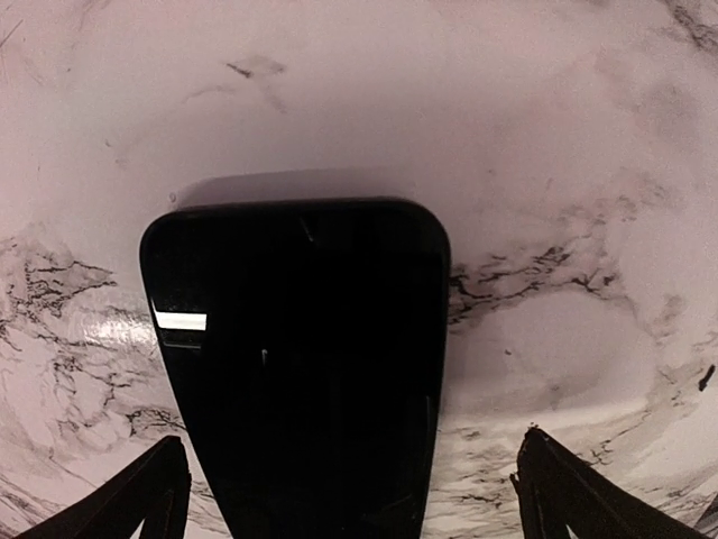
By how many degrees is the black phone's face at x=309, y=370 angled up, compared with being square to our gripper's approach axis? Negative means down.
7

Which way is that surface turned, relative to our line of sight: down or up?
down

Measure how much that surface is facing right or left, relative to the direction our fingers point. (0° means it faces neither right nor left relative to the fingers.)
left by 2°

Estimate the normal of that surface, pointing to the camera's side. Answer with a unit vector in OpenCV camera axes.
(0.00, 0.34, -0.94)

